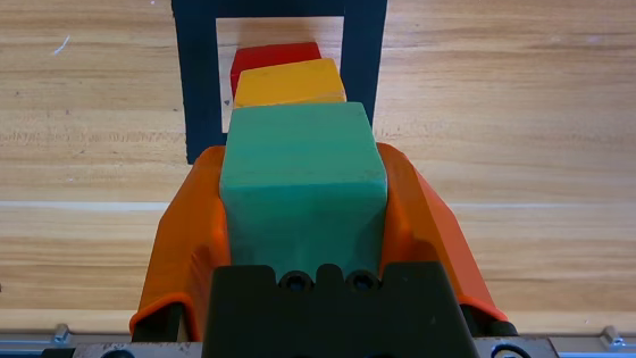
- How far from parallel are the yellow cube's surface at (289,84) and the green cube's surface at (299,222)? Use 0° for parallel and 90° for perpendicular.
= 89°
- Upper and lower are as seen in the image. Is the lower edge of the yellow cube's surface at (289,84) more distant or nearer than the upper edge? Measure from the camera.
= nearer
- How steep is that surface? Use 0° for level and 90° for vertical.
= 88°
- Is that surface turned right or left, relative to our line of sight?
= left
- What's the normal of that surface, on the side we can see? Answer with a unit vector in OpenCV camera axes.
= (-0.12, -0.81, -0.57)
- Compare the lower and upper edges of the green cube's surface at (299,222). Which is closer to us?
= upper
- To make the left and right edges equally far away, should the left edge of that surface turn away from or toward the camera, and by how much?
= turn it 2° away from the camera
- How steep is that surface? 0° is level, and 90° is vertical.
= 3°
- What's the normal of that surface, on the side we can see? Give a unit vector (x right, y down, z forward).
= (0.06, 0.58, -0.81)
